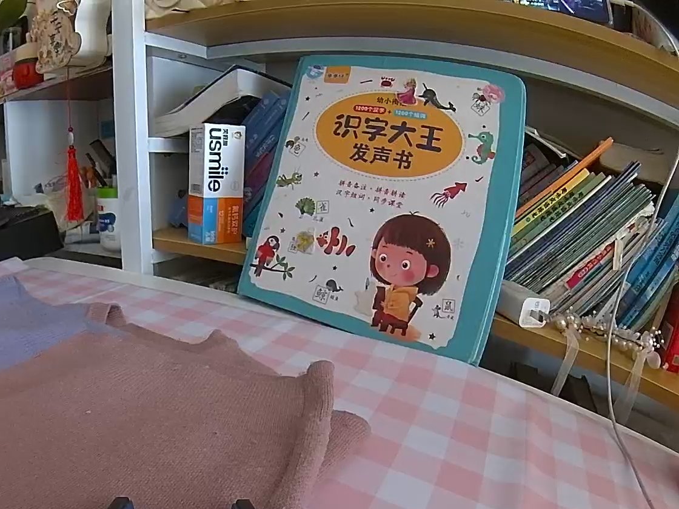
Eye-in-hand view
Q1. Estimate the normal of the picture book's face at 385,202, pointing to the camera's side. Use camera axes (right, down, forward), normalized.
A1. x=-0.37, y=-0.23, z=-0.90

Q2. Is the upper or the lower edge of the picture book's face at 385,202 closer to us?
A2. The lower edge

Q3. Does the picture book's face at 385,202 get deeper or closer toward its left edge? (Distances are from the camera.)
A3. Deeper

